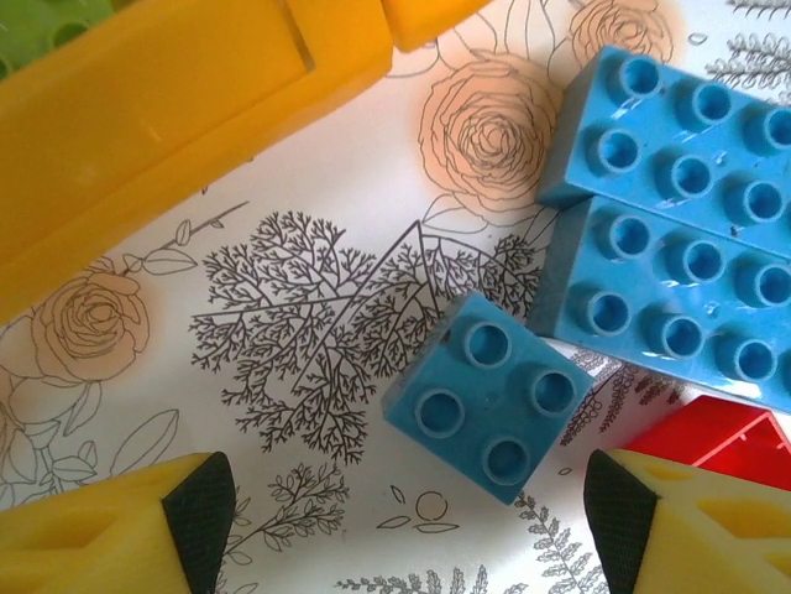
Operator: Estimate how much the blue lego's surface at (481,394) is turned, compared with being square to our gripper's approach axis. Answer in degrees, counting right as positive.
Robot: 5
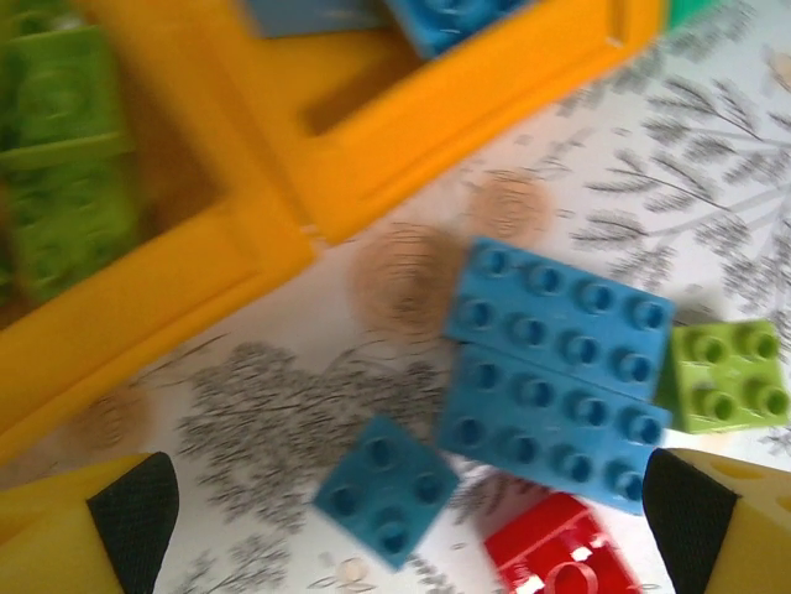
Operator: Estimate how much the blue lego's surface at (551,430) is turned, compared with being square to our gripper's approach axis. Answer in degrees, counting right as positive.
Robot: 4
